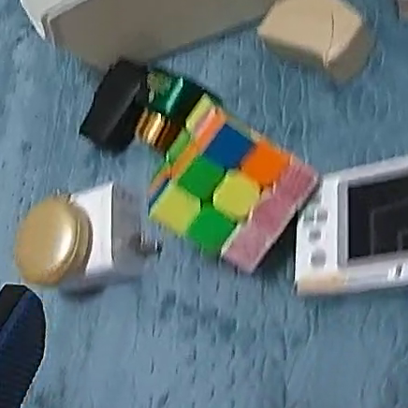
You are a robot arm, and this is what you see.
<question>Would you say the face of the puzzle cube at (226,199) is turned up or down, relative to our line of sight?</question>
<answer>down</answer>
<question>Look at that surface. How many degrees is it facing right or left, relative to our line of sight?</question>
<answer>right by 7 degrees</answer>
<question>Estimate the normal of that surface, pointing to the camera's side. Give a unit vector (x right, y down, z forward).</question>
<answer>(0.08, 0.30, -0.95)</answer>
